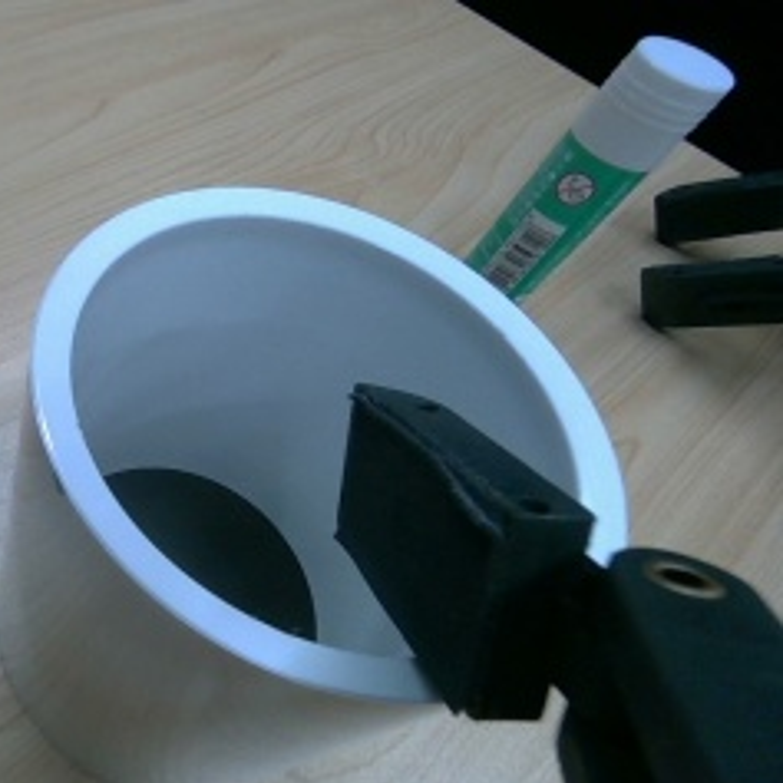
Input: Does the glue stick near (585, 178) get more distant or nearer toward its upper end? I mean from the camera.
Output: nearer
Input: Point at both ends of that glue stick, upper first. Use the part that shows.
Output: (700, 50) and (492, 283)
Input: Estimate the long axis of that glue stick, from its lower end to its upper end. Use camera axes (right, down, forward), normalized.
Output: (0.48, -0.59, -0.65)
